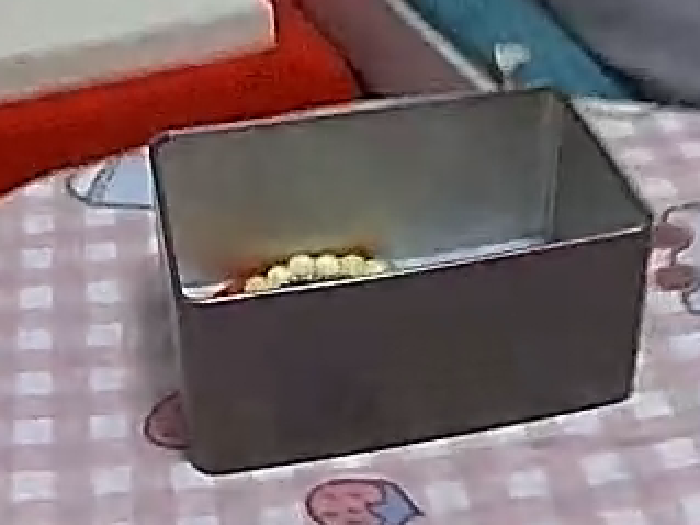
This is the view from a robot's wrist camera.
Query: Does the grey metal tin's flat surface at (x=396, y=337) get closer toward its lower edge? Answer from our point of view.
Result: no
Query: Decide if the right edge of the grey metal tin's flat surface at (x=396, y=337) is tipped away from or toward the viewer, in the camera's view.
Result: away
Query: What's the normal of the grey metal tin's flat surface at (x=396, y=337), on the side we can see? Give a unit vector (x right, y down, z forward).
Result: x=0.22, y=0.56, z=-0.80
